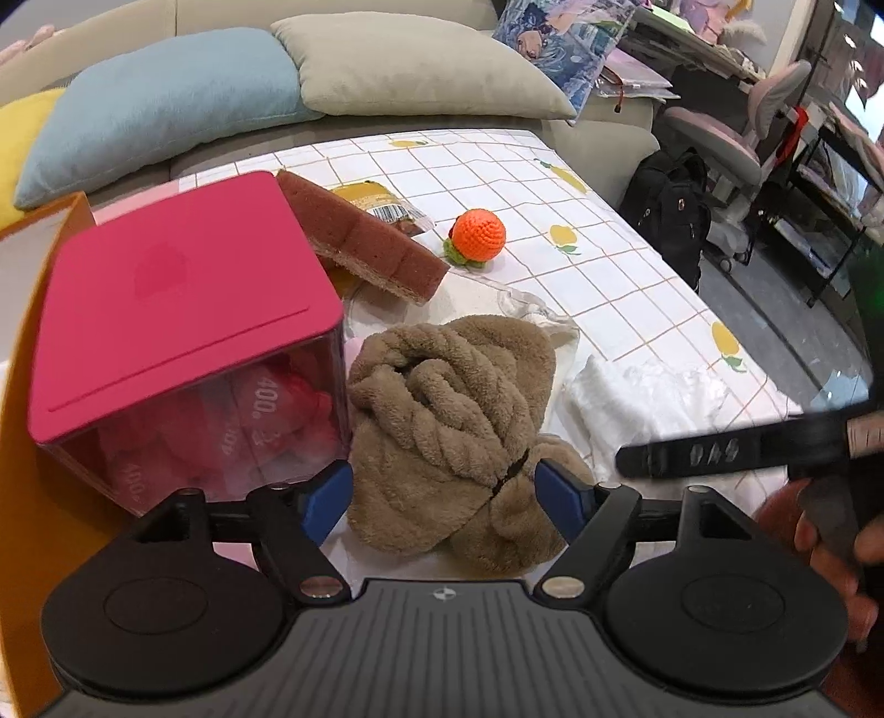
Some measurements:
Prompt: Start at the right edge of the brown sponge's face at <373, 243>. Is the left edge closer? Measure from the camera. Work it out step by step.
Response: Normal (right, down, forward): (0.30, 0.41, -0.86)
Result: yep

